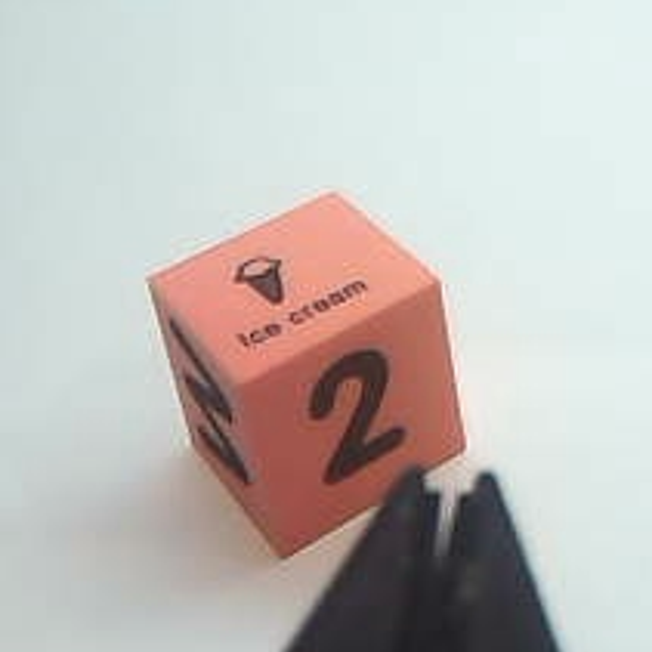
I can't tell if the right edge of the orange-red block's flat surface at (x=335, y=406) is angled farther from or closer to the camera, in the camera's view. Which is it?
Farther

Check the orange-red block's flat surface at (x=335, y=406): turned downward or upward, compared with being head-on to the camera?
Down

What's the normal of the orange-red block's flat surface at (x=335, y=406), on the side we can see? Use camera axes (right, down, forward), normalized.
[0.47, 0.46, -0.75]

